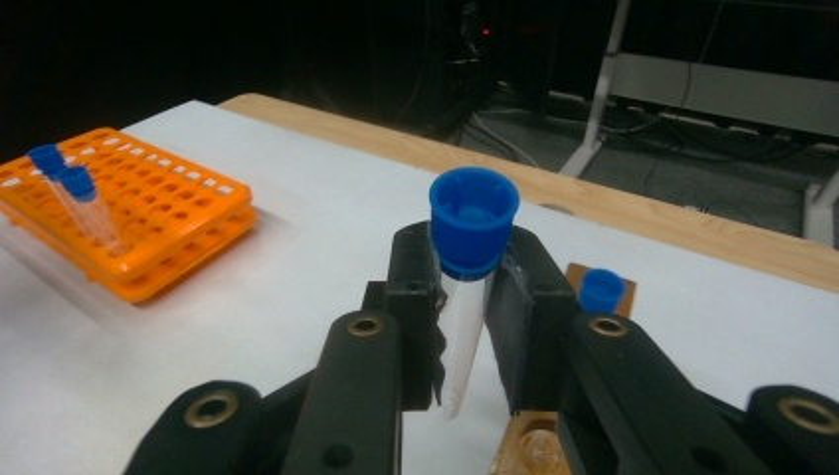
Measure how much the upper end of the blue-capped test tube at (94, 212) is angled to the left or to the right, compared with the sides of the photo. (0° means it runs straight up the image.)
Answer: to the left by 28 deg
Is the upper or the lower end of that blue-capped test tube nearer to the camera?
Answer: the upper end
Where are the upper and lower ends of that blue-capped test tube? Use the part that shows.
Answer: (69, 166) and (117, 256)
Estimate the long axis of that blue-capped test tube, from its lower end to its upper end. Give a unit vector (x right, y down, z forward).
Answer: [0.17, -0.67, -0.72]
